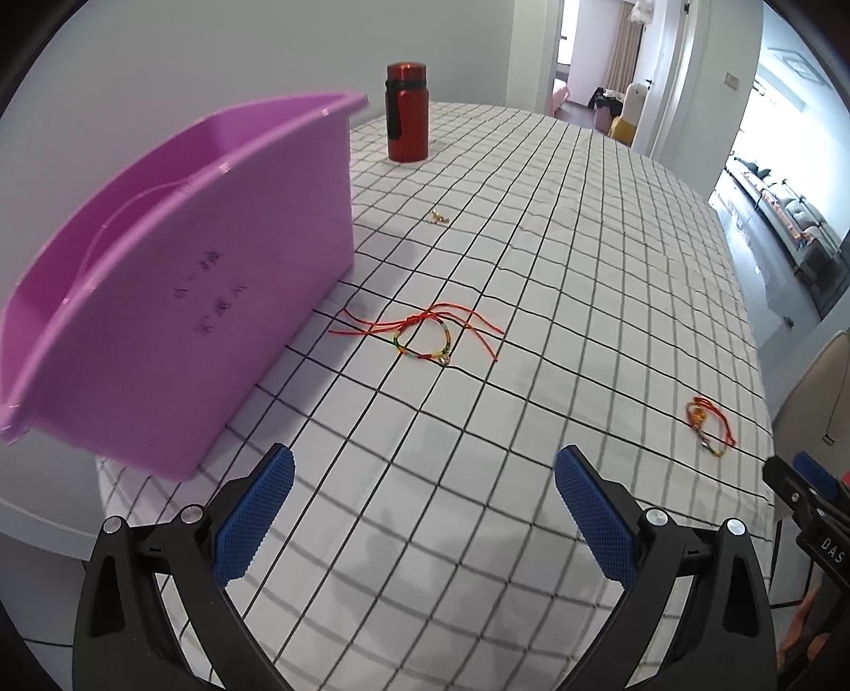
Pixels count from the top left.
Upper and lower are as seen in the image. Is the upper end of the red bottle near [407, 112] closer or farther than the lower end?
Closer
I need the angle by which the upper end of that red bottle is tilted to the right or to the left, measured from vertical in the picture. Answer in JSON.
{"direction": "none", "degrees": 0}
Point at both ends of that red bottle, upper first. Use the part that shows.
[407, 62] and [407, 163]
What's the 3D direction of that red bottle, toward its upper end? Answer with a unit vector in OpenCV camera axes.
x=0.02, y=-0.58, z=-0.81
